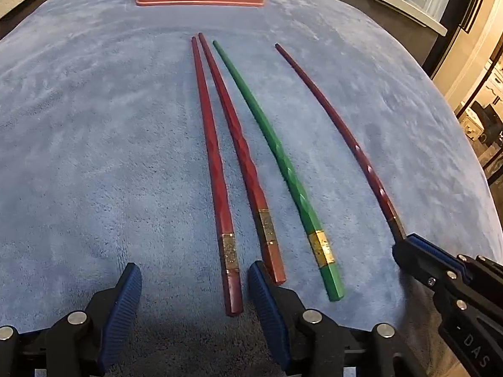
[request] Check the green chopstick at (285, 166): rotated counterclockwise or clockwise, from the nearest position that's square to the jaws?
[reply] CCW
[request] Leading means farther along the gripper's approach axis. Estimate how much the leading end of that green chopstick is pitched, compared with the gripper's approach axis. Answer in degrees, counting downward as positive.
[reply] -47
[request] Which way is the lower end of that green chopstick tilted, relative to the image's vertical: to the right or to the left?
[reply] right
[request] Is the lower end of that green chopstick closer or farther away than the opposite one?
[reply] closer
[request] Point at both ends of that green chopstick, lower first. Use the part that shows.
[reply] (339, 300) and (213, 41)
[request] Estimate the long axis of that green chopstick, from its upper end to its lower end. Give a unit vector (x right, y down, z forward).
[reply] x=0.33, y=0.84, z=-0.42
